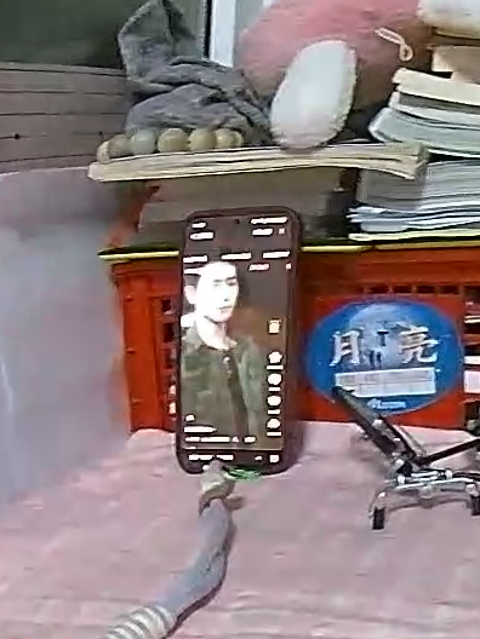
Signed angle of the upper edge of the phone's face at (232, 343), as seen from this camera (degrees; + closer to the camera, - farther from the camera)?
2
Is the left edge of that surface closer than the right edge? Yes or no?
No
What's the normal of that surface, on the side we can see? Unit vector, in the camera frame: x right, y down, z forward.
(-0.42, 0.01, -0.91)
